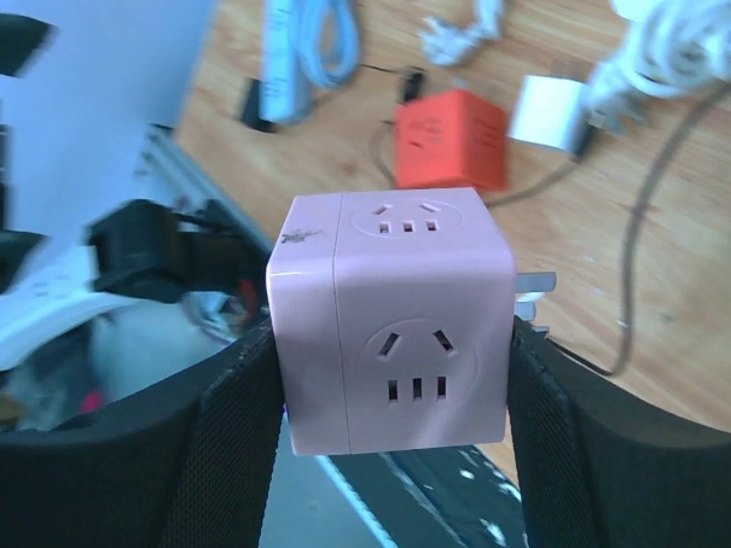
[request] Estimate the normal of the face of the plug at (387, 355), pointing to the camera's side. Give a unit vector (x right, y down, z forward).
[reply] [-0.03, 0.43, -0.90]
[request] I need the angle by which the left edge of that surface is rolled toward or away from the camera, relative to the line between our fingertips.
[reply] Toward by 4°
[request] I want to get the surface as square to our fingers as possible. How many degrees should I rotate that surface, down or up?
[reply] Turn it down by 26°
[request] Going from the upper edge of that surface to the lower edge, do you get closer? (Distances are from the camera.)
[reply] No
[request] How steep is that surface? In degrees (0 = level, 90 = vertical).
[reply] 50°
